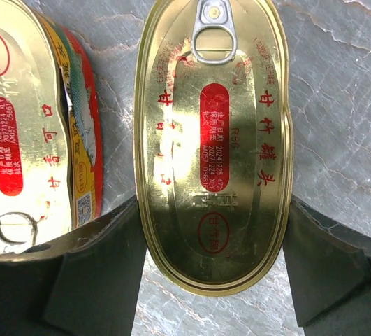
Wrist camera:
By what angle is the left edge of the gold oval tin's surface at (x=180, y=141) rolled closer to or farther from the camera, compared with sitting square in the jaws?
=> Farther by 2°
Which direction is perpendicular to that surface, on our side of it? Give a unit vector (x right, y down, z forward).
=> (-0.14, 0.11, -0.98)
